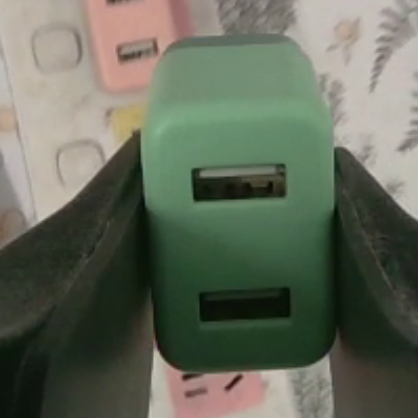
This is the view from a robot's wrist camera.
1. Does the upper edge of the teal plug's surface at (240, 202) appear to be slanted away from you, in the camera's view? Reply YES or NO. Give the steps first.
Normal (right, down, forward): (-0.04, 0.39, -0.92)
Result: NO
